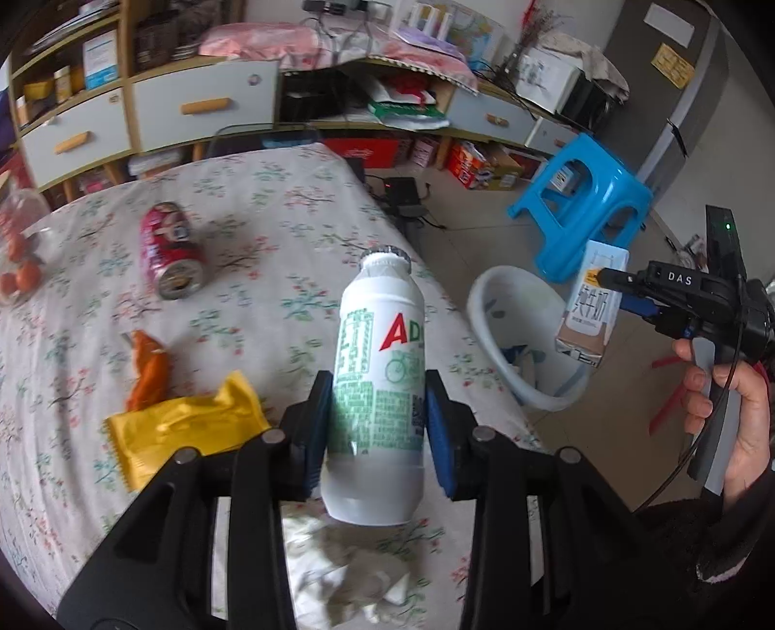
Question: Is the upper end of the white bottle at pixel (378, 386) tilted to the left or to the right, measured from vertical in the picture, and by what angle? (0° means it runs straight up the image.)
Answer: to the right by 4 degrees

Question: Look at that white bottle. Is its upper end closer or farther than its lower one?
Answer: farther

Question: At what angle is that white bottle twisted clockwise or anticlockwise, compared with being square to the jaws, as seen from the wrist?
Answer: clockwise by 5 degrees

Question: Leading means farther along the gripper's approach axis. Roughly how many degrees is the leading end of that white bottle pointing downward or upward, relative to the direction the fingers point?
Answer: upward by 49 degrees

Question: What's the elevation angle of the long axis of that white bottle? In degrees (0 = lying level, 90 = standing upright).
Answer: 9 degrees

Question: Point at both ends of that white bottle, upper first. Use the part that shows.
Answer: (387, 245) and (368, 525)

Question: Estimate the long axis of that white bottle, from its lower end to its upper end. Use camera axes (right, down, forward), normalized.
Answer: x=0.05, y=-0.91, z=0.41

